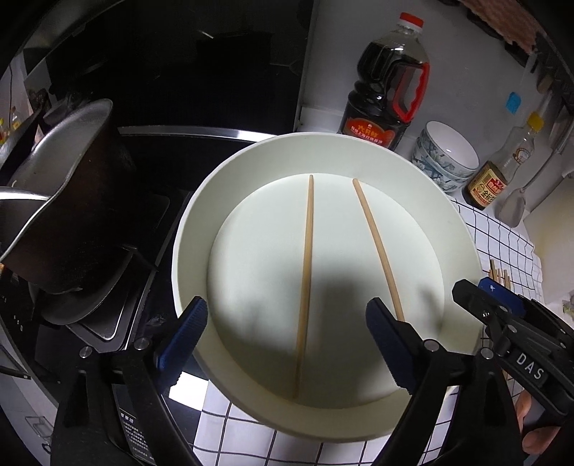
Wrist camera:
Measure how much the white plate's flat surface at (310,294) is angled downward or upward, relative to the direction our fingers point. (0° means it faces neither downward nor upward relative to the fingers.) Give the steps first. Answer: Normal (right, down, forward): [0.11, -0.51, -0.85]
Fingers: [-0.01, -0.24, 0.97]
Result: up by 45 degrees
